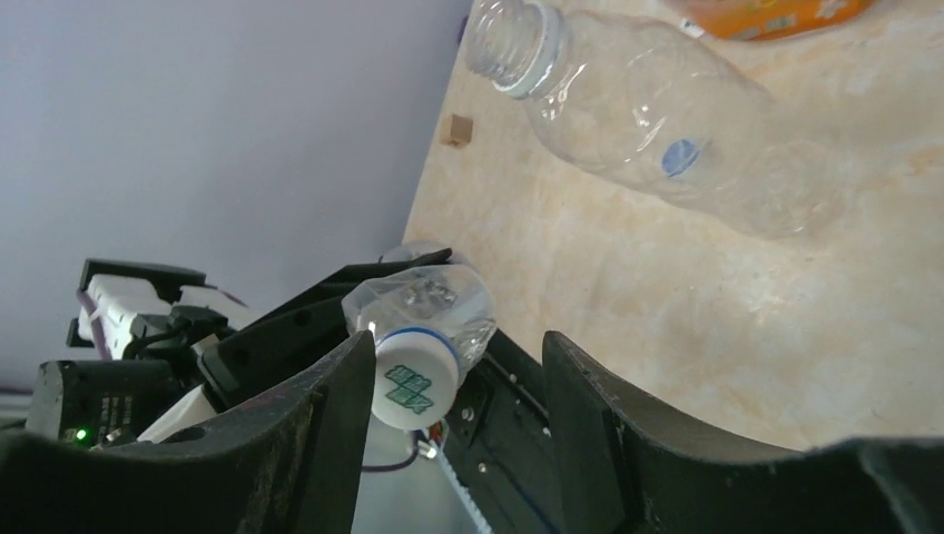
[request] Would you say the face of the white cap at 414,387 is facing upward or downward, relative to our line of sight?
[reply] downward
